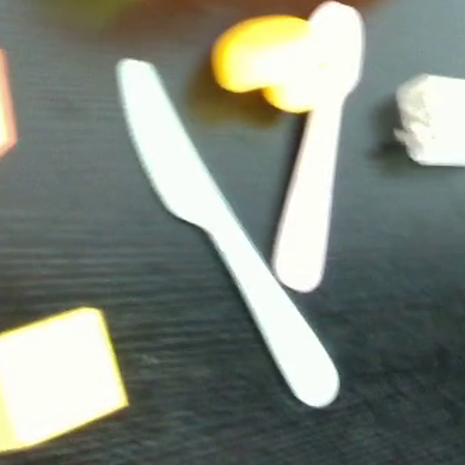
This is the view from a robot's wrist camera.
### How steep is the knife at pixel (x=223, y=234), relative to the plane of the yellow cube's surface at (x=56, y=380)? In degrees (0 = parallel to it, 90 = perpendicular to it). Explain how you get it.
Ends: lower (x=331, y=402); upper (x=111, y=66)
Axis, upper to lower (right, down, forward): [0.54, 0.84, 0.01]
Other normal: [0.55, -0.22, -0.80]
Result: 6 deg.

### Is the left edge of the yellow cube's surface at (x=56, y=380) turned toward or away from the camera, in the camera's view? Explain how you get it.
Normal (right, down, forward): [0.55, -0.22, -0.80]
Result: Toward.

